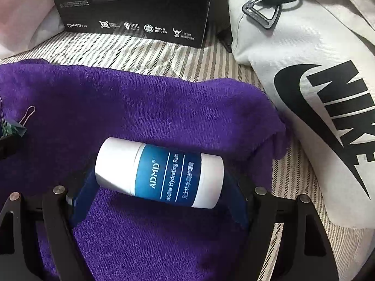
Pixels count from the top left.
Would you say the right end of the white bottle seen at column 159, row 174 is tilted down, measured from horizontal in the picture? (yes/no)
Yes
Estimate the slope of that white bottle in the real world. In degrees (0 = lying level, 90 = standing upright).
0°
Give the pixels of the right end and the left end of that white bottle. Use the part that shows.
column 222, row 184 and column 96, row 159
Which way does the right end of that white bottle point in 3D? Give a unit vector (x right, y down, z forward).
x=0.98, y=0.17, z=0.08
